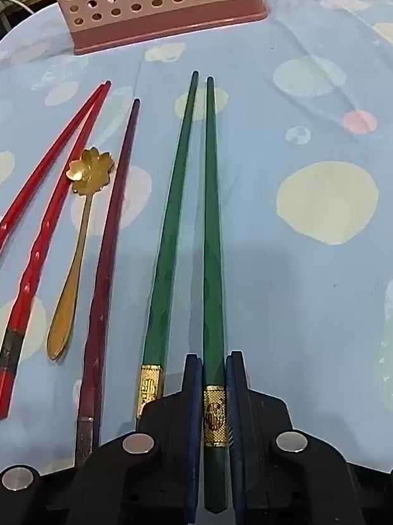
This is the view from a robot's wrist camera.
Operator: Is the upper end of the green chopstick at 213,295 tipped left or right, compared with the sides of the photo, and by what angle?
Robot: 1° left
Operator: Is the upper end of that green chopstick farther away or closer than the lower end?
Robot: Farther away
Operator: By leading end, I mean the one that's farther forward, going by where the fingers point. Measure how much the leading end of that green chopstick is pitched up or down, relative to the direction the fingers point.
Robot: 38° up
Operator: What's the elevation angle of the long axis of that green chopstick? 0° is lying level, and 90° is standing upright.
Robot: 5°
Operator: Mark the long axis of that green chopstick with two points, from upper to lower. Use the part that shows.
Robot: 210,77 and 216,512
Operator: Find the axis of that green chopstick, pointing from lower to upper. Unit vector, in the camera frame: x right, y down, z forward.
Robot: x=0.01, y=-0.78, z=0.62
